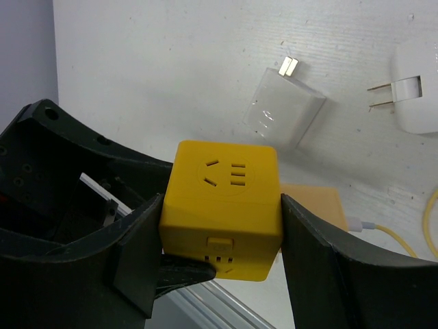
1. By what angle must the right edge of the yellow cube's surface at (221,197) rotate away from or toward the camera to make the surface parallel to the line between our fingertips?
turn it toward the camera by 3°
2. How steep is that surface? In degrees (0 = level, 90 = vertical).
64°
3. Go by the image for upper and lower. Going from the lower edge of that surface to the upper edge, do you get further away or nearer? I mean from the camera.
further away
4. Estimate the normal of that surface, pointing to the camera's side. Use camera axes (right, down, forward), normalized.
[0.03, -0.66, -0.75]
